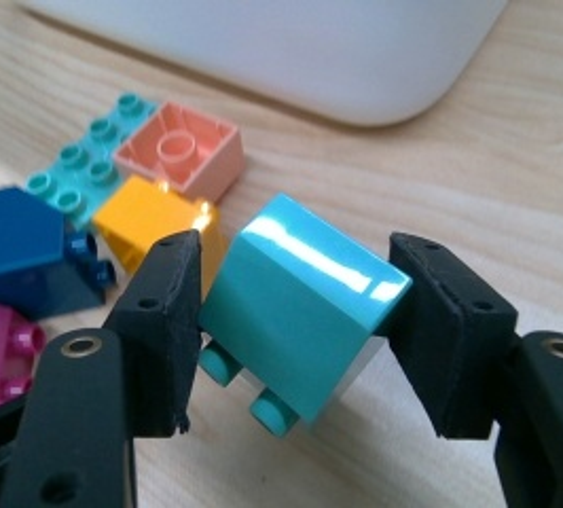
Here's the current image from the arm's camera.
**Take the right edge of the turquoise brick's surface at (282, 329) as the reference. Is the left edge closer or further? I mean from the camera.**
further

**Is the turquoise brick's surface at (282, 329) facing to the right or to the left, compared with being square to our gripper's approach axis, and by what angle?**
to the left by 29°

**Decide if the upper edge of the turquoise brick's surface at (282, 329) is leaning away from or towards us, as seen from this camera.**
towards us

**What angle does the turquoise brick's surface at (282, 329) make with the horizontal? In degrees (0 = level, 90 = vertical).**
47°

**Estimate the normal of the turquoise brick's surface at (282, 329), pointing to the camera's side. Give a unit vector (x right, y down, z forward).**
x=-0.43, y=0.19, z=-0.88

